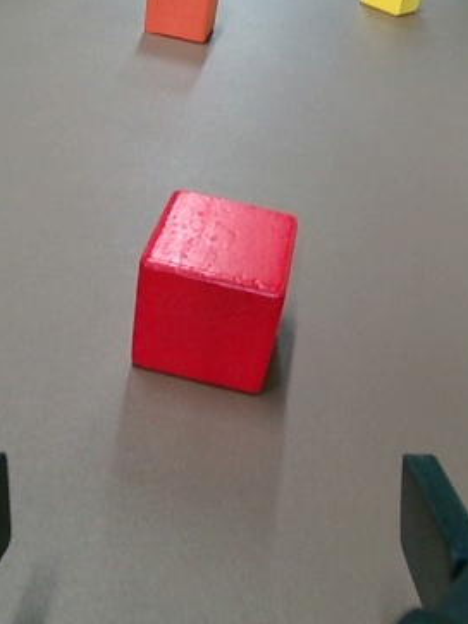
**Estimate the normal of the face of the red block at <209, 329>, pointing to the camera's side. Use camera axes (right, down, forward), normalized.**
[-0.15, 0.59, -0.79]

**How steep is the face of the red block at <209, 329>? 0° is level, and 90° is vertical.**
86°

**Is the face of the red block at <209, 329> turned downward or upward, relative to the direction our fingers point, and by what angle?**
24° downward

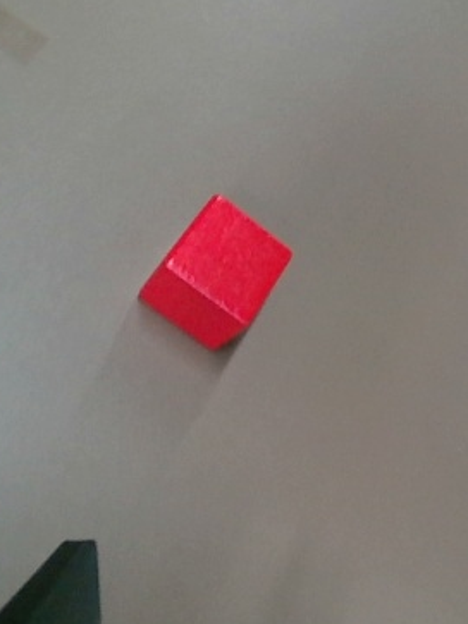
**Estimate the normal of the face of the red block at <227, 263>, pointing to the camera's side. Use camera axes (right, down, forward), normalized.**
[0.36, -0.27, -0.89]

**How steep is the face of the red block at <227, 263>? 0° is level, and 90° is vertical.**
2°

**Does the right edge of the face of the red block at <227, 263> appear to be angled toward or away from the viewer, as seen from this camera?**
away from the viewer

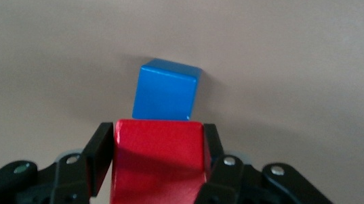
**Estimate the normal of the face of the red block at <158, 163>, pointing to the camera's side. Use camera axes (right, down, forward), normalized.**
[0.08, 0.03, -1.00]

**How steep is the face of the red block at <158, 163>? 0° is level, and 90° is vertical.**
21°

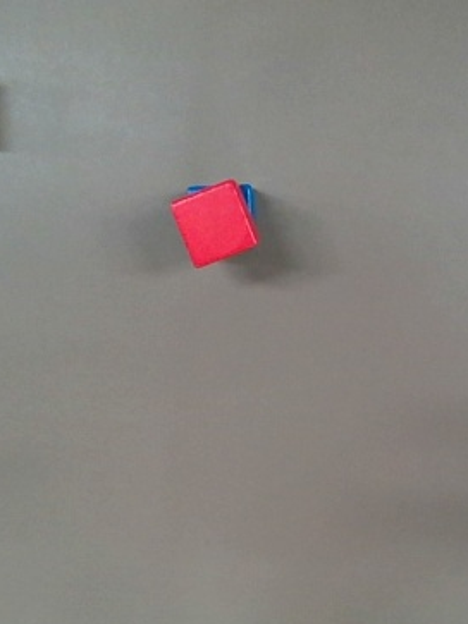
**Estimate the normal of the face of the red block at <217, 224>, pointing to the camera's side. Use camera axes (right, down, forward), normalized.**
[-0.15, 0.21, -0.97]

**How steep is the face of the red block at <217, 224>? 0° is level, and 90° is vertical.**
6°

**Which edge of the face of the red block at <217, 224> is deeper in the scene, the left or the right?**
the left edge

